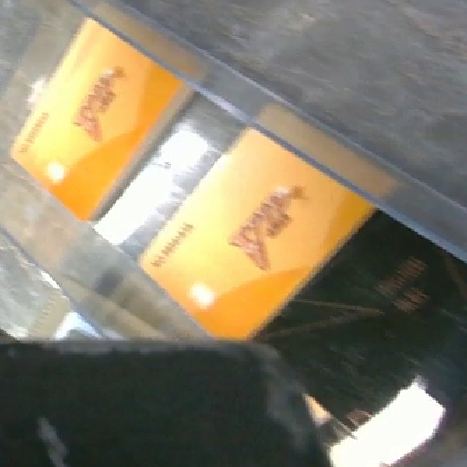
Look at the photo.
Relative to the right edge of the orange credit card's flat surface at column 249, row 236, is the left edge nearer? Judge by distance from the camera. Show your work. Normal (right, down, forward): (-0.40, 0.10, -0.91)
Result: No.
